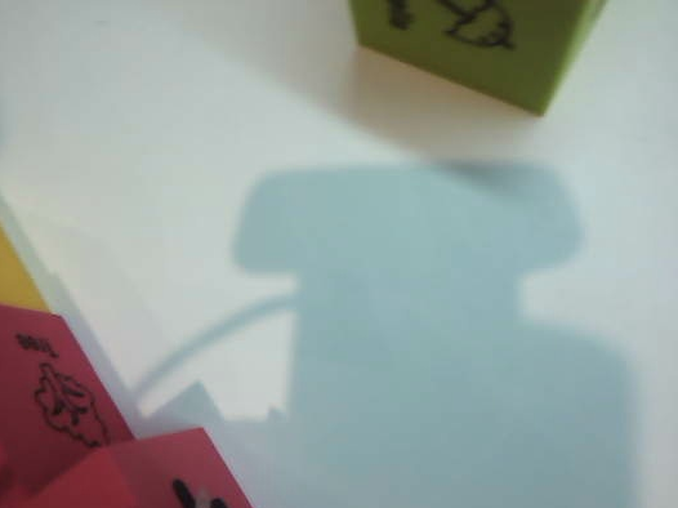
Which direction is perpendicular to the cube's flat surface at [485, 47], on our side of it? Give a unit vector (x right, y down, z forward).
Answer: x=-0.48, y=0.87, z=-0.12
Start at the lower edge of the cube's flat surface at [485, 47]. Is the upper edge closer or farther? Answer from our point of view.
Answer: Closer
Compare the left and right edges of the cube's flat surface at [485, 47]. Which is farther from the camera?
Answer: Left
